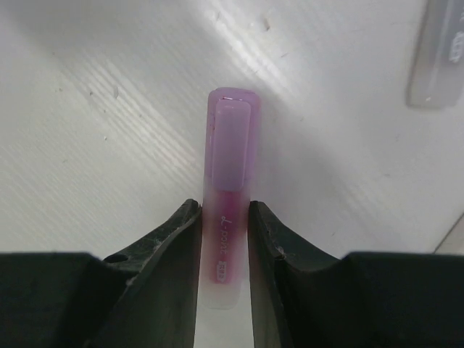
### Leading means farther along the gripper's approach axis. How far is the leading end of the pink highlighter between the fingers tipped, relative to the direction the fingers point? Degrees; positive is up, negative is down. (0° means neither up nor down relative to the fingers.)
60

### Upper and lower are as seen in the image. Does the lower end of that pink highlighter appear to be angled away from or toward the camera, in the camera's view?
away

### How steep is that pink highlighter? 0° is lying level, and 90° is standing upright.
5°

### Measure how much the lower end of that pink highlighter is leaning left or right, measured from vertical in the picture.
left by 5°

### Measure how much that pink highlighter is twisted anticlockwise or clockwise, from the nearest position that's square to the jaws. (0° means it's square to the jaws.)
clockwise by 5°

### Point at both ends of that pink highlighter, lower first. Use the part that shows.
column 217, row 308 and column 238, row 88

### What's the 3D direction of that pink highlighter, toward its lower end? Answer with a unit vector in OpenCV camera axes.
x=-0.09, y=0.94, z=0.34

